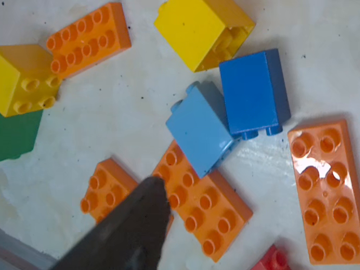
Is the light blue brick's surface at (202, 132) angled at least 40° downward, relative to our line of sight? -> no
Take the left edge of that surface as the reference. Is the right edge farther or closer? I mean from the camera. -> closer
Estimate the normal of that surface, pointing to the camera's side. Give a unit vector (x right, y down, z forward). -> [-0.63, 0.23, -0.74]
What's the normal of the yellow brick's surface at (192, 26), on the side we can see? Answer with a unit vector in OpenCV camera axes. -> [-0.63, 0.22, -0.74]
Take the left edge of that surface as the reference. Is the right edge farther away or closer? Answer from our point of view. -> closer
